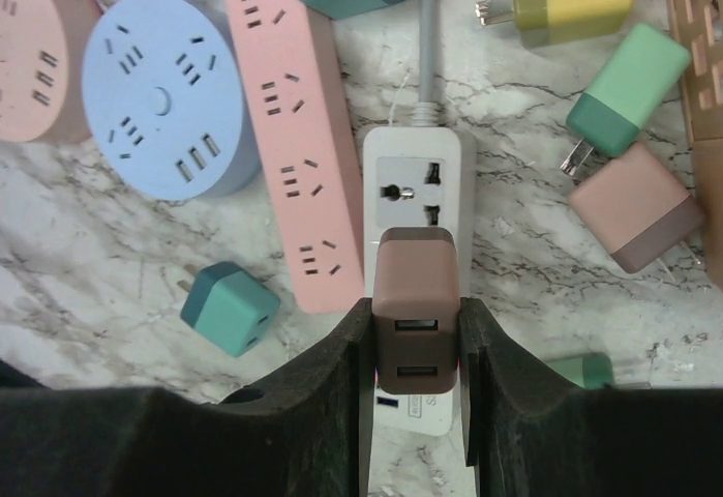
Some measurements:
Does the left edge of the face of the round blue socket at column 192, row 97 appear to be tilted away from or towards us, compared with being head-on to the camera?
away
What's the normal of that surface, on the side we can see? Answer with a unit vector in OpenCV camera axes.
(-0.42, 0.21, -0.88)
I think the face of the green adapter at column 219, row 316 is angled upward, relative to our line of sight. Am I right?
no
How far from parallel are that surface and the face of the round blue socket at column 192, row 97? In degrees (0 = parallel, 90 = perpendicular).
3°
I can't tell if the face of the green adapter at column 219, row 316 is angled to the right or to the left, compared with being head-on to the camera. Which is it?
left
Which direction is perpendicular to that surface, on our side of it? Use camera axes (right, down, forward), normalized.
(-0.38, 0.24, -0.89)
